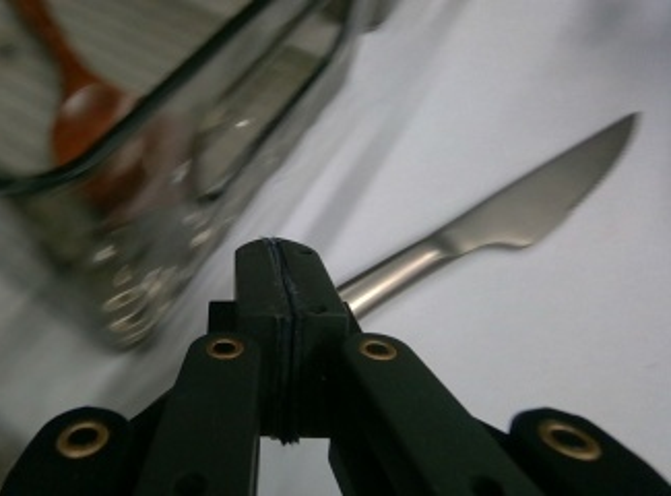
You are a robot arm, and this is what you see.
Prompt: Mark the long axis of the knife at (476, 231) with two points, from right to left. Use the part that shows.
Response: (654, 133) and (345, 304)

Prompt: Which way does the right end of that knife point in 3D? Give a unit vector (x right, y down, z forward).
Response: (0.79, -0.41, 0.46)

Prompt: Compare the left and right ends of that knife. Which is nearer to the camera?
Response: the left end

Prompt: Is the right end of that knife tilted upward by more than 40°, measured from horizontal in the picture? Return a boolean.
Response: false

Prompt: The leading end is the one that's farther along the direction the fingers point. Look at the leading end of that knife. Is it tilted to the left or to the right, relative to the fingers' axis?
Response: to the right

